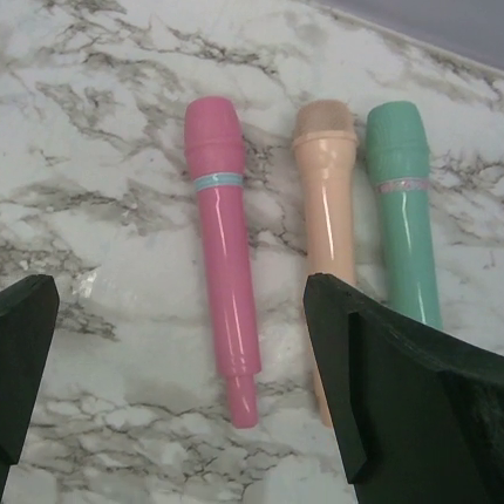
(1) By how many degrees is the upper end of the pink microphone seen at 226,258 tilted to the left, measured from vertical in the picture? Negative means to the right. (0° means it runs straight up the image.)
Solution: 6
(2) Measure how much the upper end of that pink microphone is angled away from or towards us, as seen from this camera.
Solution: 5° away from us.
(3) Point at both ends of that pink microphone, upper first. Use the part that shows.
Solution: 209,96 and 245,427
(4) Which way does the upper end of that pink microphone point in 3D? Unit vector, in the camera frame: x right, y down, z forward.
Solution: x=-0.11, y=-0.99, z=0.08
